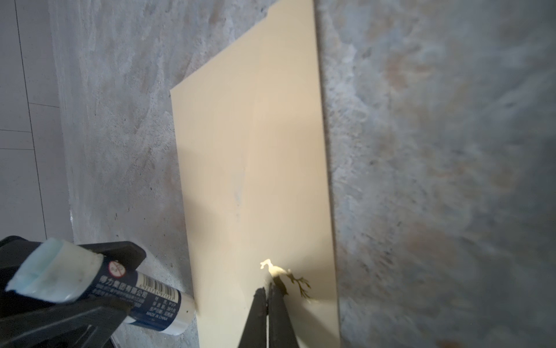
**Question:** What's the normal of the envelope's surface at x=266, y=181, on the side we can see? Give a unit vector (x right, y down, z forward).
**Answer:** x=-0.58, y=0.05, z=-0.81

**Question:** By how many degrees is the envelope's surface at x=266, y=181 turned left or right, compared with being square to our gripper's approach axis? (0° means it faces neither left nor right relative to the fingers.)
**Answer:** 40° left.

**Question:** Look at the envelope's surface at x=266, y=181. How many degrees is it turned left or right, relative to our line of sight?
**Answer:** 39° left.

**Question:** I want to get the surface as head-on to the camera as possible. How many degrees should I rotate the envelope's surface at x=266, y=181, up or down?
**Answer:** Turn it 6° up.

